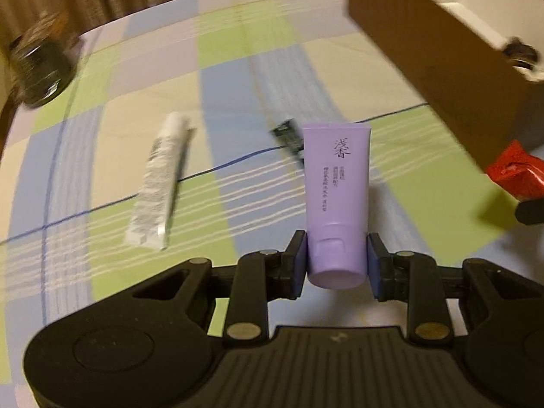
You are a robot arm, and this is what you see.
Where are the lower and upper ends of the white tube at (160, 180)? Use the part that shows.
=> (144, 249) and (181, 113)
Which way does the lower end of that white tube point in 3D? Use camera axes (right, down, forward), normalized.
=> (-0.08, 0.91, -0.41)
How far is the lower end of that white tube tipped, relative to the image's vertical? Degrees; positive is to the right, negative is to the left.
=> -15
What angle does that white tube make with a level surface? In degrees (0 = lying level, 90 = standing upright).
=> 4°
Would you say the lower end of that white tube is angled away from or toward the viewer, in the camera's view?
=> toward the viewer
